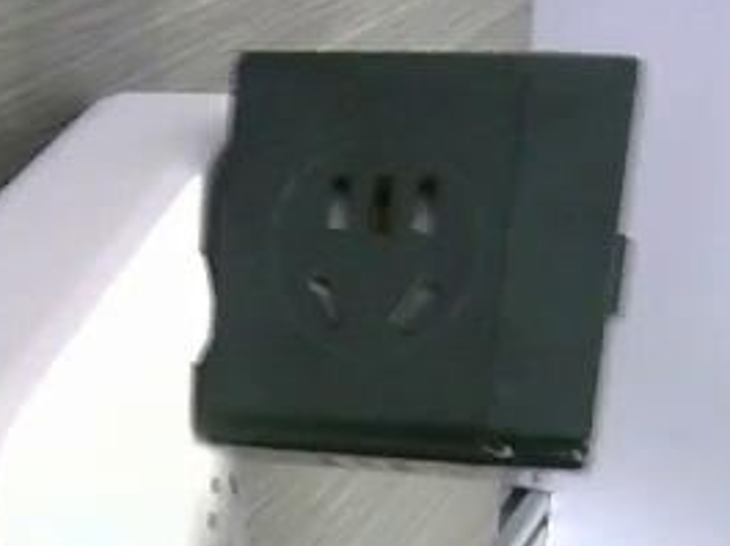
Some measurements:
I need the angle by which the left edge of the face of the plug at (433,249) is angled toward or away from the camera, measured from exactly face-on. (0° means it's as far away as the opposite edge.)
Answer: 1 degree away
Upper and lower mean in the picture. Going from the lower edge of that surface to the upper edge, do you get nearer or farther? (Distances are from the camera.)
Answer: farther
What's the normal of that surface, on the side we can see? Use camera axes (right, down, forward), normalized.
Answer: x=-0.07, y=-0.23, z=-0.97
